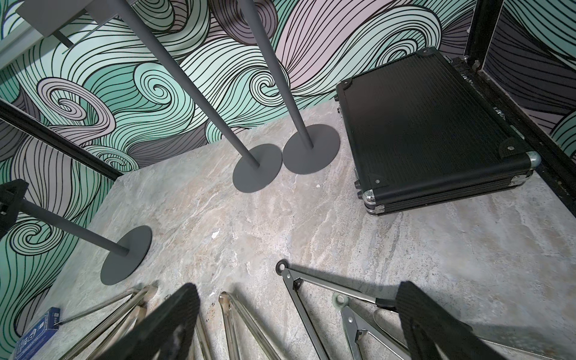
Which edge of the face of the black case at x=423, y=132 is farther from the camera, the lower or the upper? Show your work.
Normal (right, down, forward): [-0.38, -0.54, -0.75]
Result: the upper edge
